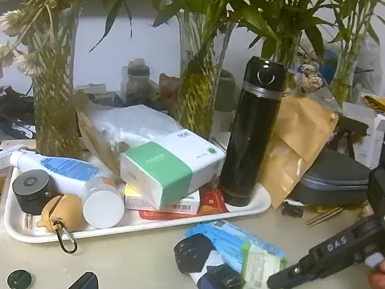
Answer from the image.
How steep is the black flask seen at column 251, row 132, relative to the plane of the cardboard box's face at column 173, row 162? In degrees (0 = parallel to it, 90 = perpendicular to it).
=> 79°.
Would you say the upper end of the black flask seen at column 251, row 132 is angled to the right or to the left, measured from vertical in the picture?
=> To the right.
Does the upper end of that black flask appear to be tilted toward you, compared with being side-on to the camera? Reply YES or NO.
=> YES
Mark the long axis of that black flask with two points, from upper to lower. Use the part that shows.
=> column 268, row 59 and column 230, row 204
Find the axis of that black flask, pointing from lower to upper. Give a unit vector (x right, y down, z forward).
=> x=0.17, y=-0.91, z=-0.38
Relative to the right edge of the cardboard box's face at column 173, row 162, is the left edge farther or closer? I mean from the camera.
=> Closer.
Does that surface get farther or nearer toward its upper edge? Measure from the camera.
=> Farther.
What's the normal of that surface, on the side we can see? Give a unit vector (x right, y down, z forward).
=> x=0.19, y=-0.81, z=-0.55
